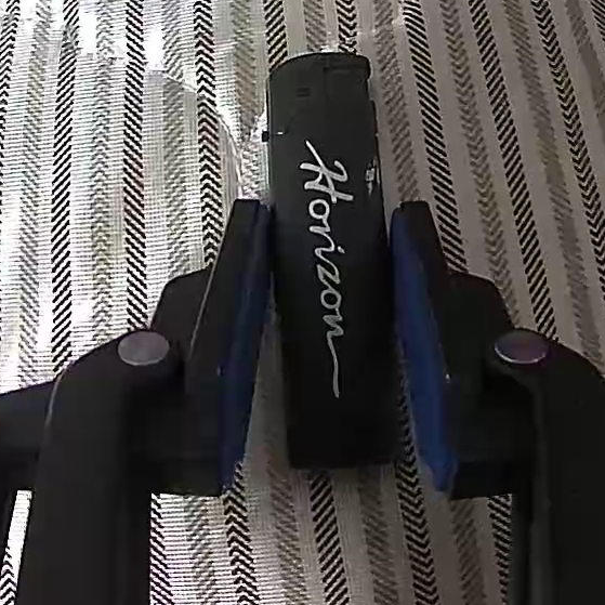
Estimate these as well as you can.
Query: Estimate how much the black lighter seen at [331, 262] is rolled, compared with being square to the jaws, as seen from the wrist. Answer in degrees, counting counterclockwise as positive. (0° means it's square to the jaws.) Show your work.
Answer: Ends: upper [316, 53]; lower [347, 468]
Axis, lower to upper (right, down, forward): (-0.06, -1.00, 0.06)
Fingers: (0.02, -0.60, 0.80)
Result: 5
